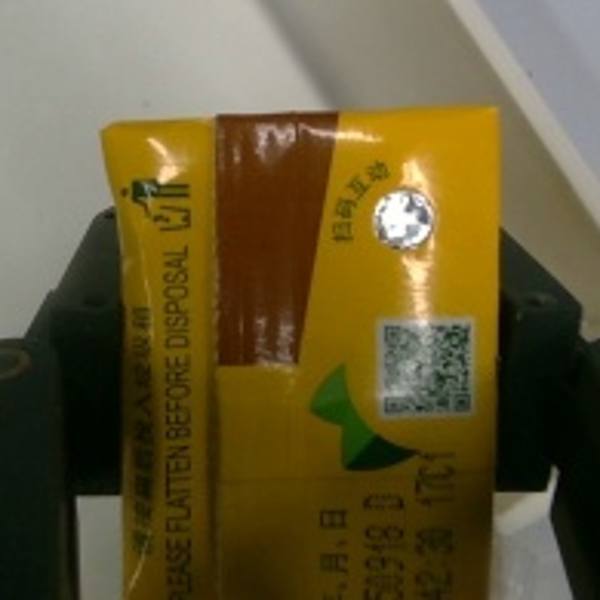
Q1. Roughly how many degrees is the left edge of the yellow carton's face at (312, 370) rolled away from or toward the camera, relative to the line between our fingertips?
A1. Away by 1 degree.

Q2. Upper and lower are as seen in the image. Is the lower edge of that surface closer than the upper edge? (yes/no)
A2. No.

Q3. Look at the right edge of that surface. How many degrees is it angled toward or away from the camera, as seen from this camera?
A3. Away by 5 degrees.

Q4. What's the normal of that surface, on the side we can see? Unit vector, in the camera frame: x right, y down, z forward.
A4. (0.06, 0.14, -0.99)

